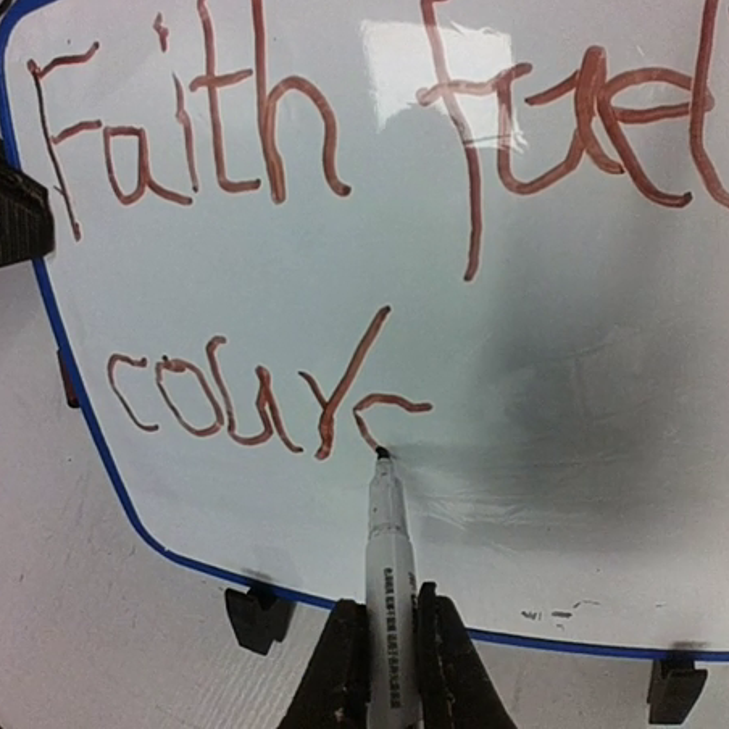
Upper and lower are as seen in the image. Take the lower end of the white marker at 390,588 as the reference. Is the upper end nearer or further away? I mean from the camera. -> further away
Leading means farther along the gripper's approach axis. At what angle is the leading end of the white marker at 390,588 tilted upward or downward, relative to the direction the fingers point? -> 4° down
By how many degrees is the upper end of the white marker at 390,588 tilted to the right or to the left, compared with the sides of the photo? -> 2° left
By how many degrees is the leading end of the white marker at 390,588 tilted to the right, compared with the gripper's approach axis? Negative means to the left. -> -1
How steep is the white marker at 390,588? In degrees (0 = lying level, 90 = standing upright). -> 36°
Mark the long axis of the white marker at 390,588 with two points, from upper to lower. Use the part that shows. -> 384,448 and 396,728
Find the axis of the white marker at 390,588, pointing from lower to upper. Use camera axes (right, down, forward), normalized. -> [0.01, -0.41, 0.91]
